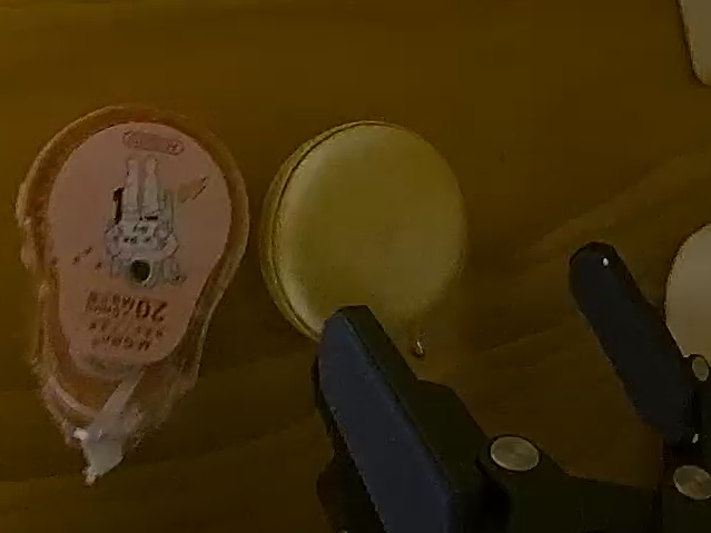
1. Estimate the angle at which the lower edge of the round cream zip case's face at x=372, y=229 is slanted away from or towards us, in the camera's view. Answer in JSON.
{"direction": "away", "degrees": 3}
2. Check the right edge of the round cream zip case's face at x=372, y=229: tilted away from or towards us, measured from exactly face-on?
Away.
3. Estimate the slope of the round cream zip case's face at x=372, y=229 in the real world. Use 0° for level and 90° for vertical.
2 degrees.
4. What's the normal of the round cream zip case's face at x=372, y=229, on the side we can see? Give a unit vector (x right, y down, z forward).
x=0.45, y=0.09, z=-0.89
